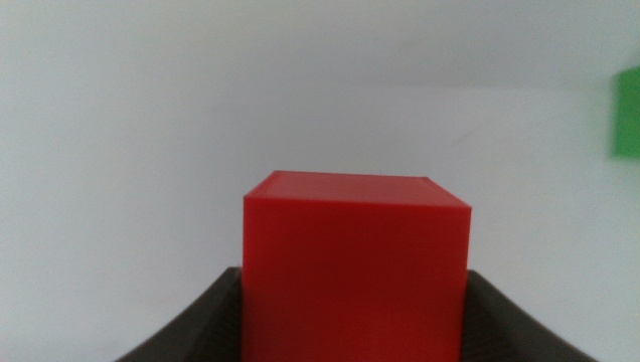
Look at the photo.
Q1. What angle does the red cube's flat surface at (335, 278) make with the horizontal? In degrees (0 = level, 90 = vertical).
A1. 5°

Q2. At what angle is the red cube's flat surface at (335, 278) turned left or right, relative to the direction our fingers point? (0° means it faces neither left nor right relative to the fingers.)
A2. 1° left

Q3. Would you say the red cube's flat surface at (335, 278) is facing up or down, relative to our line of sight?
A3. down

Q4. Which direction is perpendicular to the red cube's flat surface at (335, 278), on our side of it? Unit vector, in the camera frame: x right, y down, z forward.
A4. x=-0.02, y=0.12, z=-0.99

